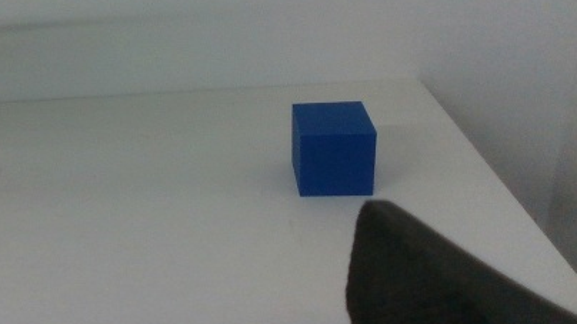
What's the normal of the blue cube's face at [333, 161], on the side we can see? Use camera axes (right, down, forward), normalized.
[0.08, 0.58, -0.81]
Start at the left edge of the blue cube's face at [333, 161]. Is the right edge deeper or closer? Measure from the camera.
deeper
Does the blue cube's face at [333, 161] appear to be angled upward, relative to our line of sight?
no
